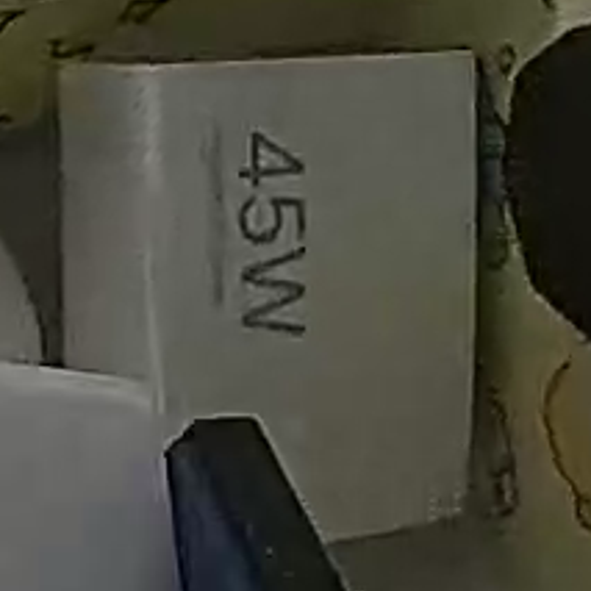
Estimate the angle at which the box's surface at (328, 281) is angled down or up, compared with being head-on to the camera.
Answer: down by 6 degrees
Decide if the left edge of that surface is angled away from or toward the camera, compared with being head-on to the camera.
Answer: toward
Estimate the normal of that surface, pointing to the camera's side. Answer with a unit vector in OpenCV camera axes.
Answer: x=0.48, y=0.10, z=-0.87
